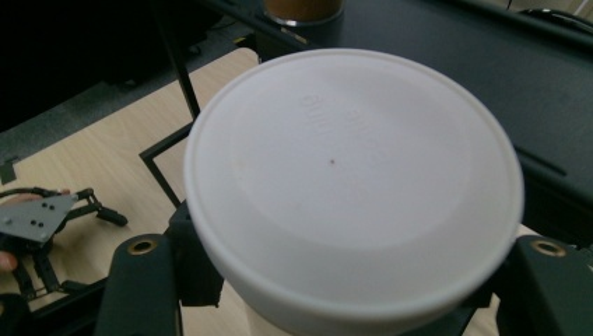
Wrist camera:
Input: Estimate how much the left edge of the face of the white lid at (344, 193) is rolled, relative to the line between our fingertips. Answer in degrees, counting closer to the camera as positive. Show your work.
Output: Normal (right, down, forward): [0.00, -0.57, -0.82]
Line between the fingertips: [1.00, 0.01, 0.01]
Result: 0
